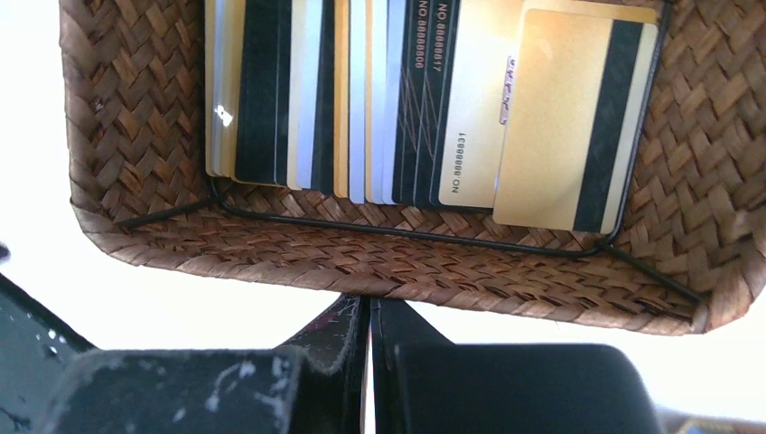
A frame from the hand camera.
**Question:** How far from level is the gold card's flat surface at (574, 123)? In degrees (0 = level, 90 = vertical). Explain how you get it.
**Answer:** Normal (right, down, forward): [-0.05, 0.20, -0.98]
Up: [-0.12, 0.19, -0.98]
Result: 4°.

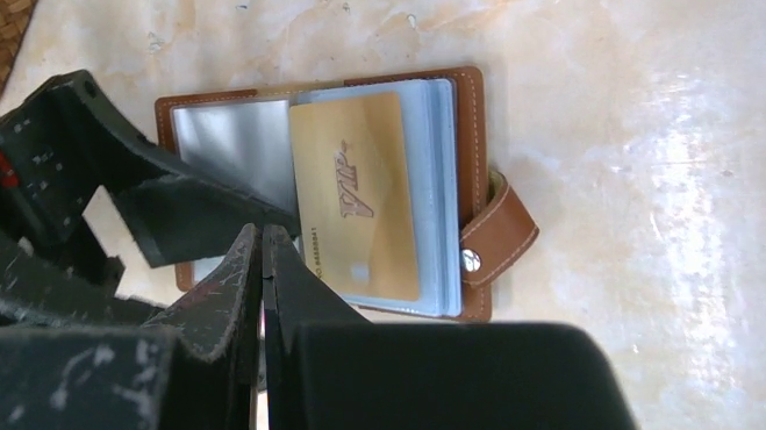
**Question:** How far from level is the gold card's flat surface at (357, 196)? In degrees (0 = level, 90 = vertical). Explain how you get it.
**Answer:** Normal (right, down, forward): [-0.38, 0.20, -0.90]
Up: [-0.26, 0.20, -0.94]
Result: 7°.

